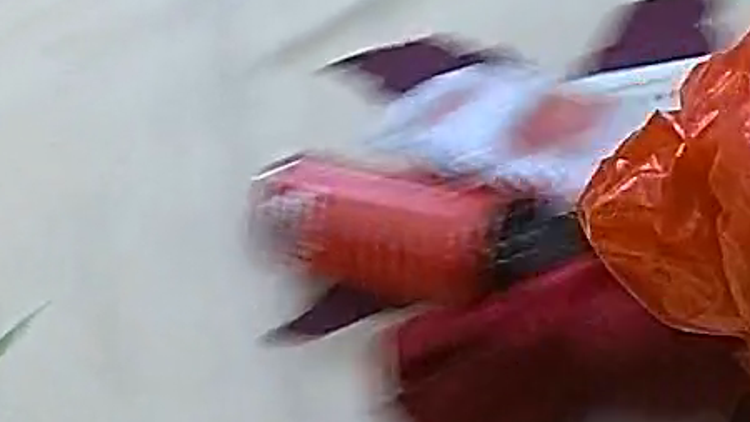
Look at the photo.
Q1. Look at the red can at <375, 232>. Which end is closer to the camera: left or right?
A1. right

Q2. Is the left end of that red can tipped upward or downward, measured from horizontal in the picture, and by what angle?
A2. 14° up

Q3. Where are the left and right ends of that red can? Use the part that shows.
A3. <250, 199> and <501, 263>

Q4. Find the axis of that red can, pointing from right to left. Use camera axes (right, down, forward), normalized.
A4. (-0.84, -0.19, 0.51)

